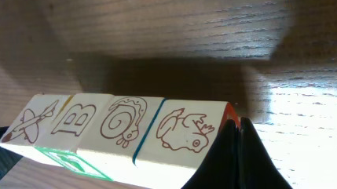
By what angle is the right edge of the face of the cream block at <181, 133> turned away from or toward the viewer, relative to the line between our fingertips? 17 degrees toward the viewer.
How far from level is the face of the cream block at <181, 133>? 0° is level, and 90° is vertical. 56 degrees.
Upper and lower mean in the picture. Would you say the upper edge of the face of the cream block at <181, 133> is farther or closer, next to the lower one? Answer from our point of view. Farther.
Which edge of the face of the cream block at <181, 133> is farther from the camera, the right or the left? The left edge.
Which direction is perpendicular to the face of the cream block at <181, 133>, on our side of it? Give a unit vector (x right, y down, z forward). [-0.46, -0.50, -0.73]
